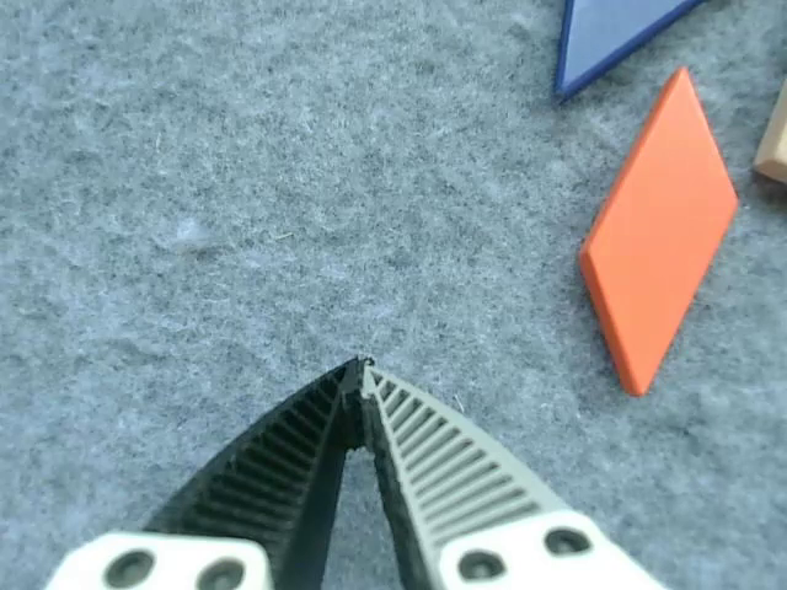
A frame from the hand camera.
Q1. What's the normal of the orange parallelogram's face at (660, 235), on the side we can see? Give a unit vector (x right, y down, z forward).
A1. (-0.06, -0.06, -1.00)

